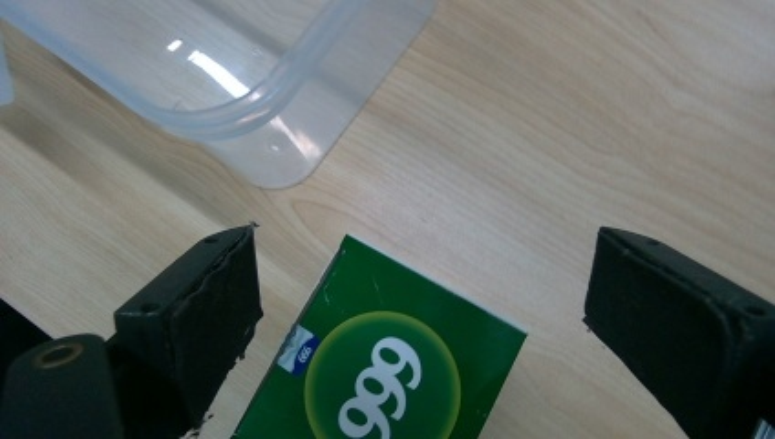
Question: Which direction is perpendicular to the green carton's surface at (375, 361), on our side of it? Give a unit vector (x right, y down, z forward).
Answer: x=0.00, y=-0.16, z=-0.99

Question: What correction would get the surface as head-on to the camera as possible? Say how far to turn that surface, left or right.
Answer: Turn it right by 2°.

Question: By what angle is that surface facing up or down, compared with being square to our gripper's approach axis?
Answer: Up by 26°.

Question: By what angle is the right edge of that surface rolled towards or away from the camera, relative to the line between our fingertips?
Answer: Towards by 1°.

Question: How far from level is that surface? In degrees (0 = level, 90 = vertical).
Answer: 2°.

